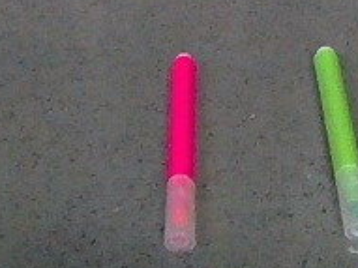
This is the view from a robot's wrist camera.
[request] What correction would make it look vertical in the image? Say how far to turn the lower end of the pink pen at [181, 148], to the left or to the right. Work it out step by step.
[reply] Ends: lower [179, 250]; upper [184, 53]
Result: Turn it 2° to the right
